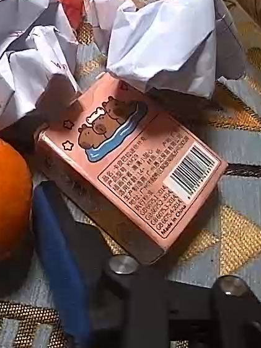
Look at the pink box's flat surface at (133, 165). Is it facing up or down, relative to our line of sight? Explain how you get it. Normal (right, down, forward): x=0.24, y=-0.42, z=-0.88
Result: up
